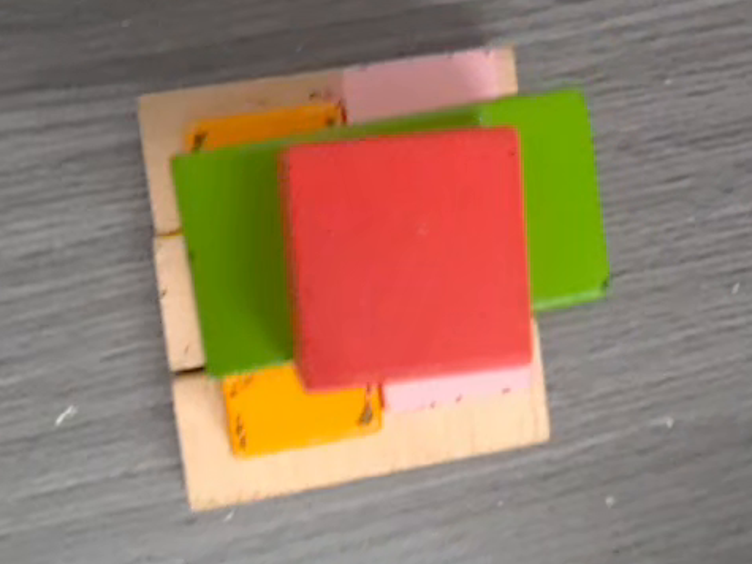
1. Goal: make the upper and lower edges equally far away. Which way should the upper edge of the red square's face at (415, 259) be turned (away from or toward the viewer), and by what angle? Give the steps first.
Normal (right, down, forward): [0.19, 0.04, -0.98]
Result: Turn it away from the viewer by 1 degree.
